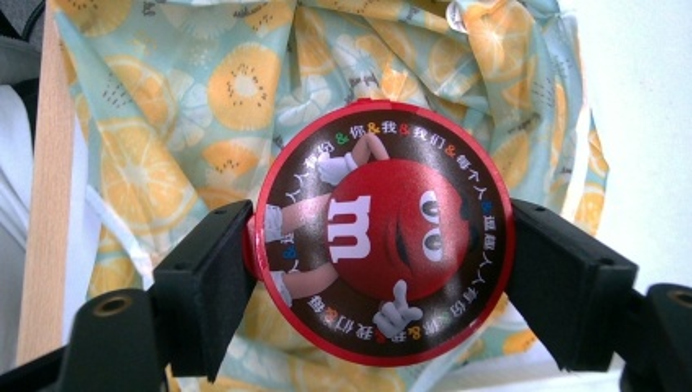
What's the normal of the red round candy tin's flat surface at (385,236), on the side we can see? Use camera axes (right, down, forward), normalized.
[0.05, 0.01, -1.00]
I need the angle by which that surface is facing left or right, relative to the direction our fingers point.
2° right
